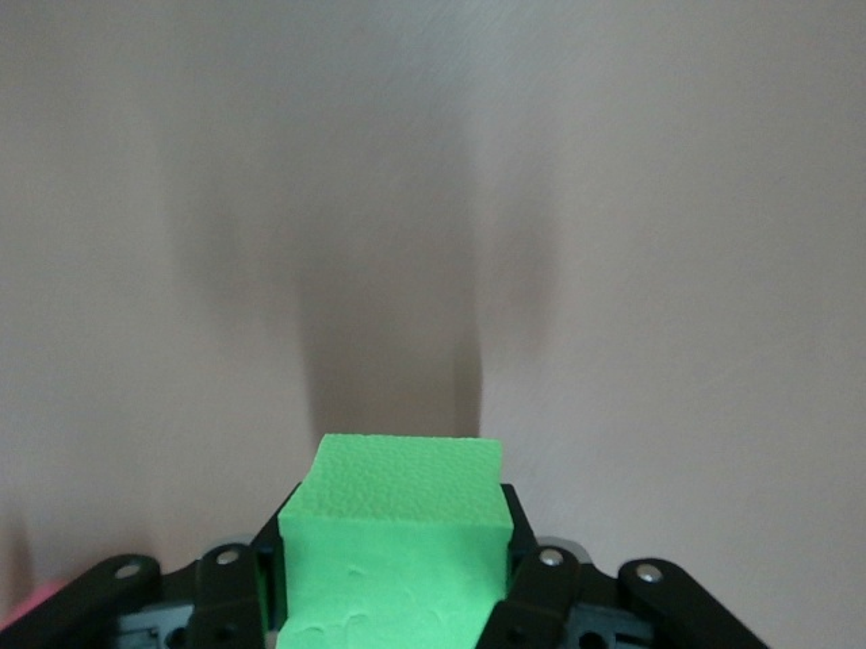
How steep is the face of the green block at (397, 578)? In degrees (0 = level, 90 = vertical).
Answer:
4 degrees
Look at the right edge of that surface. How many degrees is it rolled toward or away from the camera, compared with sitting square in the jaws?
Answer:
1 degree toward
